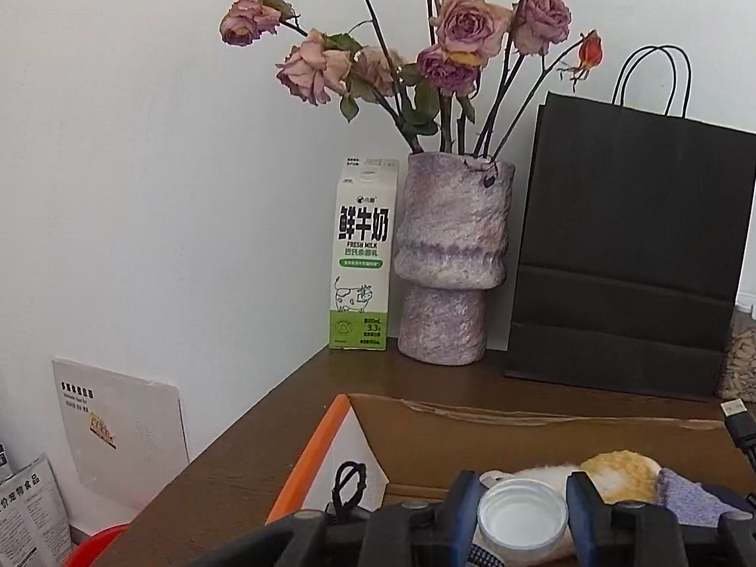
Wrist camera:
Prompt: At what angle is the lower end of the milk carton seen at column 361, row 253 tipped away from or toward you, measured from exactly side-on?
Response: 6 degrees away.

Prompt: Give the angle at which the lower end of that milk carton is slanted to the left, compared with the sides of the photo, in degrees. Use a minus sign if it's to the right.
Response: 5

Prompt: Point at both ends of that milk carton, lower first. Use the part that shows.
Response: column 354, row 349 and column 372, row 157

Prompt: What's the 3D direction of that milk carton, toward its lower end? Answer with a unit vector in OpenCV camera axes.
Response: [-0.08, 0.98, 0.16]

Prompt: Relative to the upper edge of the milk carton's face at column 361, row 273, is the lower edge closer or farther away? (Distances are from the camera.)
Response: Farther away.

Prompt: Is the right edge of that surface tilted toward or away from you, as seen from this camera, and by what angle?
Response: 5 degrees toward.

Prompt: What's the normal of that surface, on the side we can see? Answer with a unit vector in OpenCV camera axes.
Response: [-0.06, 0.16, -0.98]

